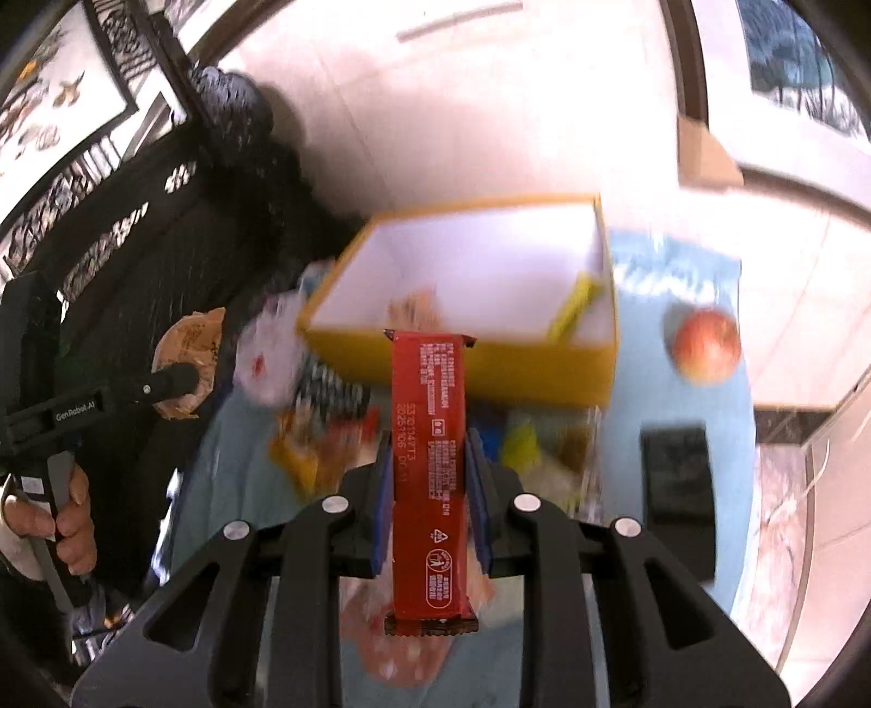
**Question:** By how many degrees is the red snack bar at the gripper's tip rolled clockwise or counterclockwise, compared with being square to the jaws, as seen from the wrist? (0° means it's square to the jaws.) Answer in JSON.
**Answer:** {"direction": "counterclockwise", "degrees": 1}

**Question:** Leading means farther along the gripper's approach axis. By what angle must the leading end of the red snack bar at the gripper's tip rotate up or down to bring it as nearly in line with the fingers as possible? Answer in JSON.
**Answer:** {"turn": "down", "degrees": 56}

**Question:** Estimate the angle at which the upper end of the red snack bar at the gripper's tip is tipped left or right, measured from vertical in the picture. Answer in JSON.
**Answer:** {"direction": "none", "degrees": 0}

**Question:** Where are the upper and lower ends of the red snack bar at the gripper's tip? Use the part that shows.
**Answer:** (428, 331) and (430, 635)

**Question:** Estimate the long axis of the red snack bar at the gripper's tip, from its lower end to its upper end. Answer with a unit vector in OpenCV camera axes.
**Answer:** [-0.01, -0.94, 0.34]

